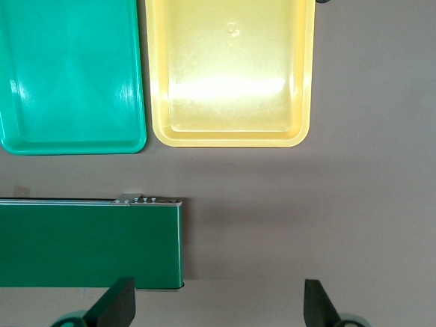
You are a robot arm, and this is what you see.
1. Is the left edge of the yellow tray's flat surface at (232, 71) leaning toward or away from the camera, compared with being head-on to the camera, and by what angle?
1° away from the camera
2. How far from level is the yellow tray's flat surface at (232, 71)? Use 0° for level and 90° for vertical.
1°
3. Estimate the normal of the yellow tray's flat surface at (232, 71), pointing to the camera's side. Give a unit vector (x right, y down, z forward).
x=-0.07, y=0.16, z=-0.98
